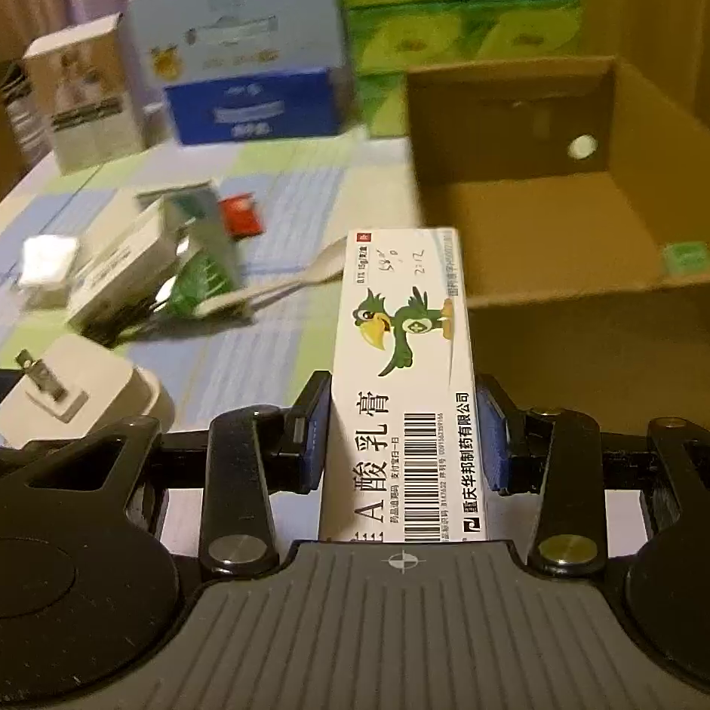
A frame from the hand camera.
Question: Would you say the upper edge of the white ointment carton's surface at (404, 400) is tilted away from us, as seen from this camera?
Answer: Yes

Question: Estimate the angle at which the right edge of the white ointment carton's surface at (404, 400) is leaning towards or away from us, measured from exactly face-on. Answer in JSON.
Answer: {"direction": "towards", "degrees": 1}

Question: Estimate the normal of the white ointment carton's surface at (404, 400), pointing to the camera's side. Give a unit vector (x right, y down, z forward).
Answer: [-0.09, -0.59, -0.80]

